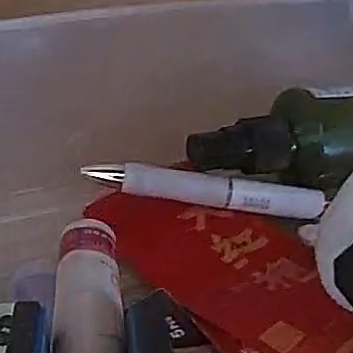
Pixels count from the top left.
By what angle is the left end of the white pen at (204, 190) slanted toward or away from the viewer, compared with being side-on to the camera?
4° toward the viewer.
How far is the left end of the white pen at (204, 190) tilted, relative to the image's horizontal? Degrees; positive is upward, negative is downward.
9
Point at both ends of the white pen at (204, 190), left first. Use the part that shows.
(80, 170) and (327, 209)
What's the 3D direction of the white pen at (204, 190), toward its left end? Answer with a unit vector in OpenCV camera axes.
x=-0.99, y=-0.15, z=-0.03
